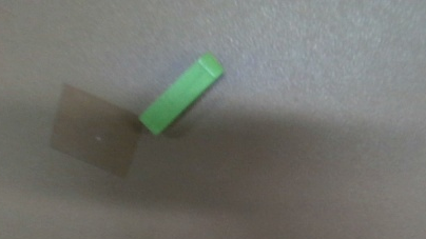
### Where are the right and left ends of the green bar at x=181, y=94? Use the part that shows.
x=217, y=61 and x=147, y=127

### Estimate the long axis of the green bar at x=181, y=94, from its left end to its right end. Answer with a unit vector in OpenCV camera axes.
[0.74, -0.65, -0.16]

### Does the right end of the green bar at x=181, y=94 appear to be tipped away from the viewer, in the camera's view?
No.

